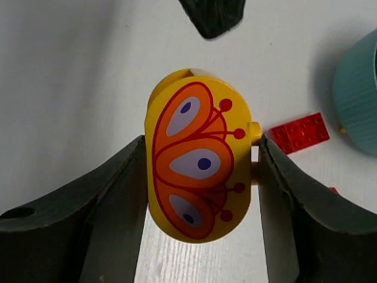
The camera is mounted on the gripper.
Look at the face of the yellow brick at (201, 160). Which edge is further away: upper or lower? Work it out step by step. Normal (right, down, forward): [0.05, 0.26, -0.96]
Result: the lower edge
